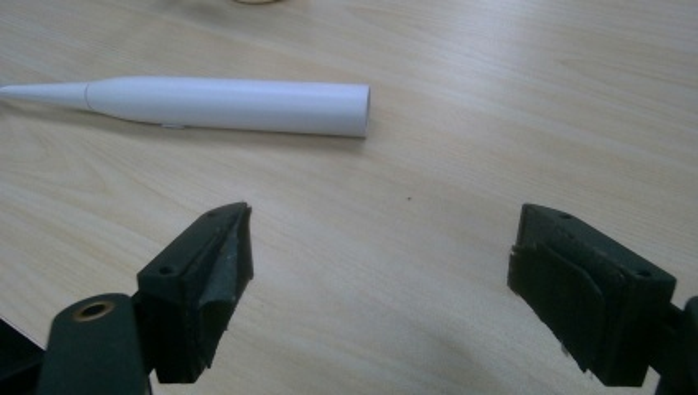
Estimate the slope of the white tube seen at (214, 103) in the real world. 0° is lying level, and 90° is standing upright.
2 degrees.
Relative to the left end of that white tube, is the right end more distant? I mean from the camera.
No.
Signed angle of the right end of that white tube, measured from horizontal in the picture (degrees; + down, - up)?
3
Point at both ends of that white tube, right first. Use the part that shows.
(368, 111) and (0, 92)
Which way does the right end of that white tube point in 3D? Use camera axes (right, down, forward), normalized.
(0.99, 0.08, -0.13)
